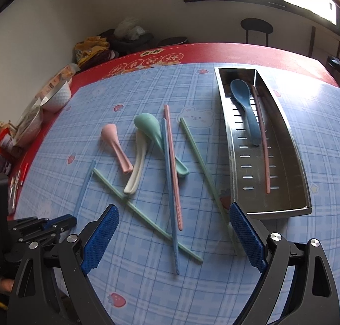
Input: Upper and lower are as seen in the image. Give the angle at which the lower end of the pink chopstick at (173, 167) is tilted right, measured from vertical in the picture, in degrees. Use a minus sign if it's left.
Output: 6
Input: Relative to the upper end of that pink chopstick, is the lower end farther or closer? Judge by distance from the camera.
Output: Closer
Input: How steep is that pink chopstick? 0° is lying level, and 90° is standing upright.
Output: 3°
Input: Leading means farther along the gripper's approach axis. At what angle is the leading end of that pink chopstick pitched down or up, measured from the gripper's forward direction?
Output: Up by 42°
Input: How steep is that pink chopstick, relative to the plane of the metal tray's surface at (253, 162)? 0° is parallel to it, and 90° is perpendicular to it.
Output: 3°
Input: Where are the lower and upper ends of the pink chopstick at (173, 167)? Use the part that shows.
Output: (180, 230) and (166, 104)
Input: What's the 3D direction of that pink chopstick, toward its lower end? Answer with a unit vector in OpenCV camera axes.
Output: x=0.08, y=0.82, z=-0.56
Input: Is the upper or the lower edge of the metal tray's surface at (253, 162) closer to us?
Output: Lower
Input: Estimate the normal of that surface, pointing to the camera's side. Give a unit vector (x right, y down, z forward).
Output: x=-0.26, y=-0.48, z=-0.84
